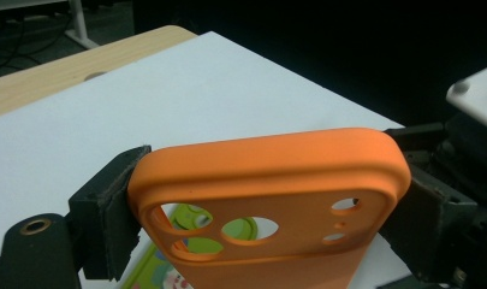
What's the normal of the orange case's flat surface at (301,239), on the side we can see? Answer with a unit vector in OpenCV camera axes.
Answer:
(0.00, 0.69, -0.72)
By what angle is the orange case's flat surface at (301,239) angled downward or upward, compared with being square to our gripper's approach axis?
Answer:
26 deg down
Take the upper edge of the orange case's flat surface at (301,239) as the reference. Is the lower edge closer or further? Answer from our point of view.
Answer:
further
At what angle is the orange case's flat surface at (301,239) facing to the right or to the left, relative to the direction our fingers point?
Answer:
2 deg left
